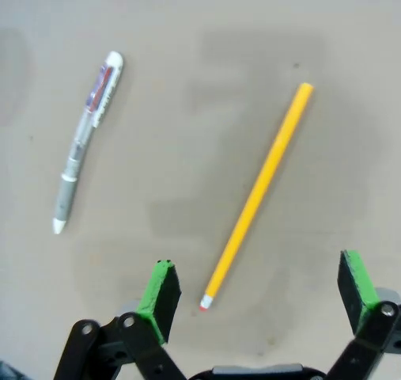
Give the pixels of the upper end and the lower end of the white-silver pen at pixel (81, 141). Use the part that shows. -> (119, 53) and (56, 233)
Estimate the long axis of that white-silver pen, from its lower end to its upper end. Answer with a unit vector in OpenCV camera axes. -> [0.44, -0.84, -0.31]
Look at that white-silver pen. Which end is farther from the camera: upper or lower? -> lower
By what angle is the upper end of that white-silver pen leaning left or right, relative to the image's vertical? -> right by 19 degrees
